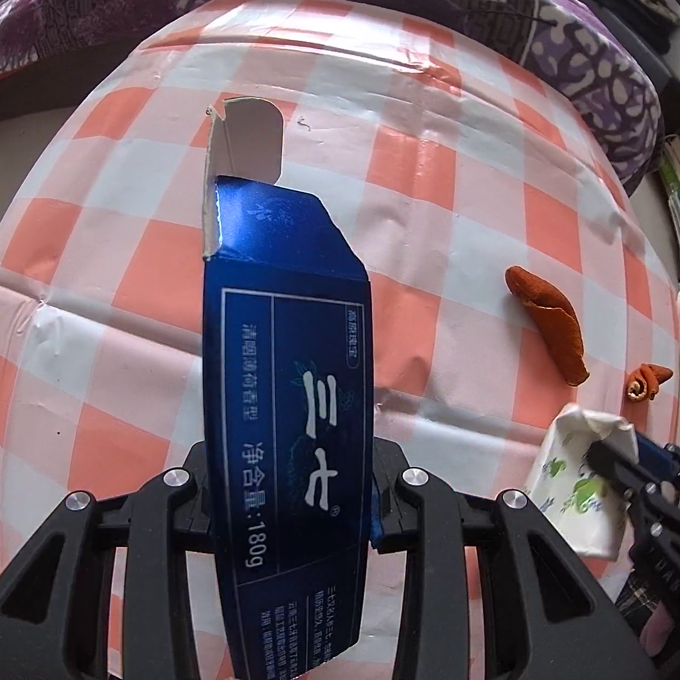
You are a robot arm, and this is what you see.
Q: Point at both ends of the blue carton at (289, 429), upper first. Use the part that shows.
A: (281, 171) and (302, 679)
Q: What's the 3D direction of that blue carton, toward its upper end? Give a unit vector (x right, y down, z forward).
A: x=-0.05, y=-1.00, z=0.06
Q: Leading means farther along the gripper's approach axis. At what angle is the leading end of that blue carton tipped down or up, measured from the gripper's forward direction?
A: up by 70 degrees
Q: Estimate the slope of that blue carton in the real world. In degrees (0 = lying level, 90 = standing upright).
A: 6 degrees
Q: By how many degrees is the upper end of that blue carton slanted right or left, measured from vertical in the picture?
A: left by 2 degrees
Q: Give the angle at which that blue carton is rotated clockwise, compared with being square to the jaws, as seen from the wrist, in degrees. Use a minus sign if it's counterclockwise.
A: -3
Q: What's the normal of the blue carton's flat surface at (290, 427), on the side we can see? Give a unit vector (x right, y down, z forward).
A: x=0.61, y=-0.05, z=-0.79
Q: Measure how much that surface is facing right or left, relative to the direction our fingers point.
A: right by 31 degrees
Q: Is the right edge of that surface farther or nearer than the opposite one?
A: farther
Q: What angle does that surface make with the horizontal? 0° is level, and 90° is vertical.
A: 30 degrees
